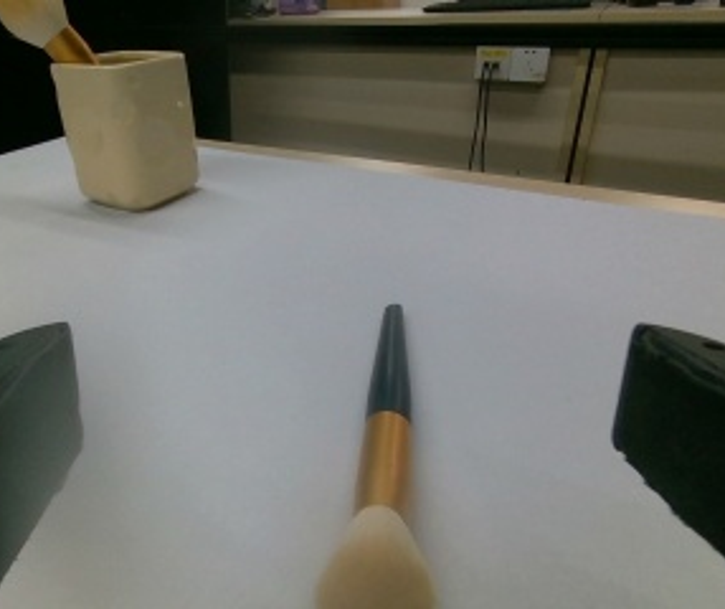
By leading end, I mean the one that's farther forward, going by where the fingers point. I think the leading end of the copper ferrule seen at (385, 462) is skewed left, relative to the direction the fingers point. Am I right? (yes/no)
No
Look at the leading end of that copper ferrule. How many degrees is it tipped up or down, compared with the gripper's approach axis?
Up by 12°
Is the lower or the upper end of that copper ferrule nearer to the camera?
The lower end
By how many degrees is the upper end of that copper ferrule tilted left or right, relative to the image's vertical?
Right by 5°
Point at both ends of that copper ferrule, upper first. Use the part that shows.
(389, 411) and (380, 514)
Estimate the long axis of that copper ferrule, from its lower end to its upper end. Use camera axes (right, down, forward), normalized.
[0.09, -0.49, 0.87]
